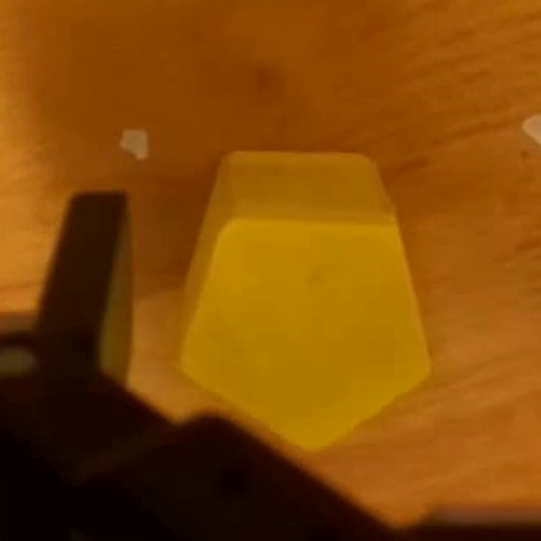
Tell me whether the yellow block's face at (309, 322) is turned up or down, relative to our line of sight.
down
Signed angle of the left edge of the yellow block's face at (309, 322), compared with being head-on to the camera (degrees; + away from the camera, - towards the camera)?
-3
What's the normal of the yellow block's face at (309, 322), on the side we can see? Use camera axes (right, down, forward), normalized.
[0.01, 0.37, -0.93]
